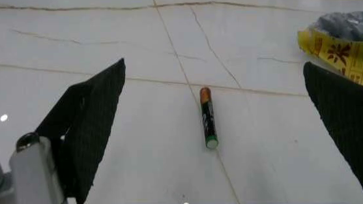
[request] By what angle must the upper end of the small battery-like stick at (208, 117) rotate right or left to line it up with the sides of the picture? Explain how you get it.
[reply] Ends: upper (204, 87); lower (212, 149)
Result: turn it right by 8°
